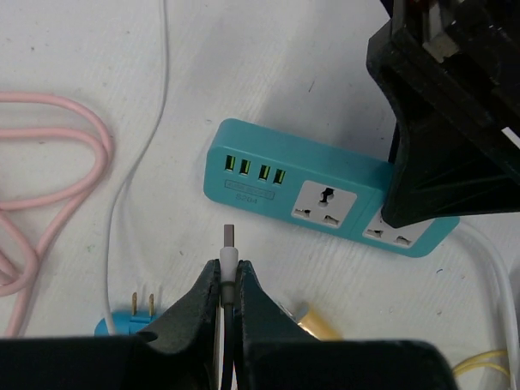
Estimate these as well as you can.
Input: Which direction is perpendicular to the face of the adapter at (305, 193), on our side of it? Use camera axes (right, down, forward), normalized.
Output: [-0.20, 0.66, -0.73]
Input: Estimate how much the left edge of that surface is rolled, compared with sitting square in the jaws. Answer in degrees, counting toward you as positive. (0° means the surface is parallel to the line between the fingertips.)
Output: -13
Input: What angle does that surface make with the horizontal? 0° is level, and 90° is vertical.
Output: 47°
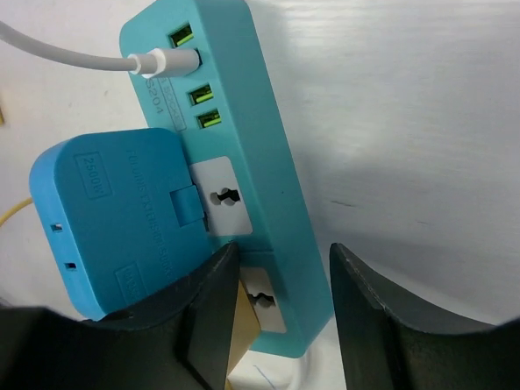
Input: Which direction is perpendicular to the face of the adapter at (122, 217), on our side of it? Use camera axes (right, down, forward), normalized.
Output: [0.78, -0.12, -0.62]
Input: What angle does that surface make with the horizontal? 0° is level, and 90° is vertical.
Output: 89°
